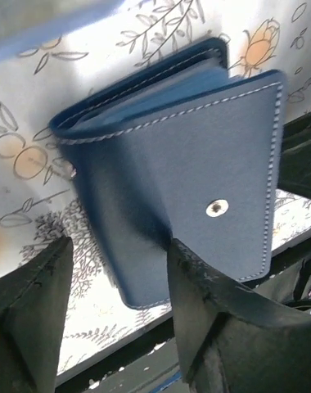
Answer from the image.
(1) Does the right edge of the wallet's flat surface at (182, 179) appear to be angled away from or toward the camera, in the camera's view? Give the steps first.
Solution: Normal (right, down, forward): (0.28, 0.59, -0.76)
Result: away
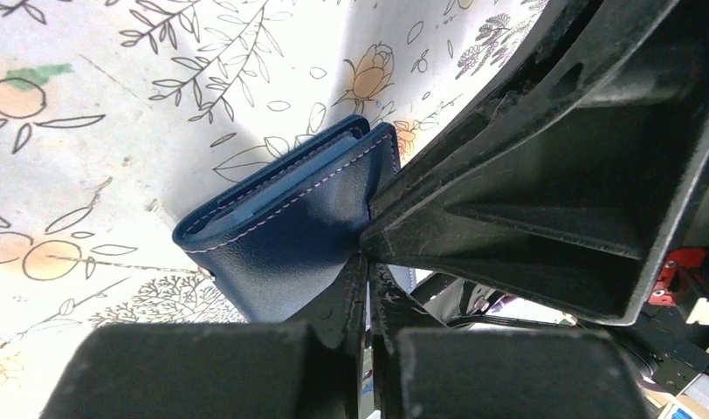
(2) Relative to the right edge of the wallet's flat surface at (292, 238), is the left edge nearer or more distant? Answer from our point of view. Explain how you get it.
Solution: Normal (right, down, forward): (0.61, 0.49, -0.62)
Result: nearer
